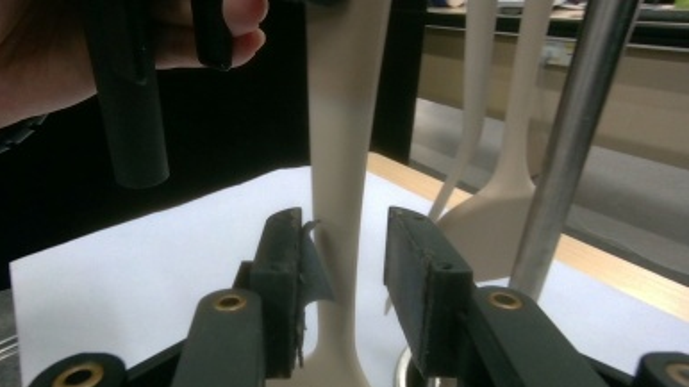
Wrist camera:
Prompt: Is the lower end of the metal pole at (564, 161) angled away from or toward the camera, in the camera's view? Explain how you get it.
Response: Ends: lower (522, 295); upper (615, 0)
Axis, upper to lower (right, down, forward): x=0.01, y=0.88, z=0.47
Result: Away from the camera.

